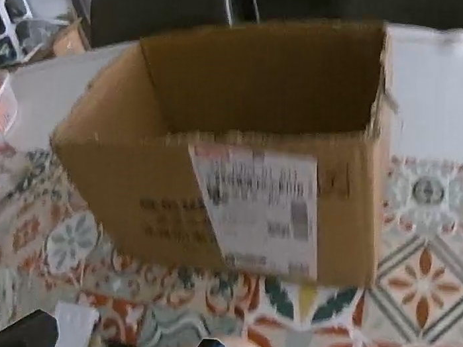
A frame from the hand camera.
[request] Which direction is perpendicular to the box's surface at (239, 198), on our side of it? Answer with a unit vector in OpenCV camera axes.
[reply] (-0.32, 0.71, -0.63)
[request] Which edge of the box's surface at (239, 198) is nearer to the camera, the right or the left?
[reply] the right edge
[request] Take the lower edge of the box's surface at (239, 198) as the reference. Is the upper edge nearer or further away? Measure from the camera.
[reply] nearer
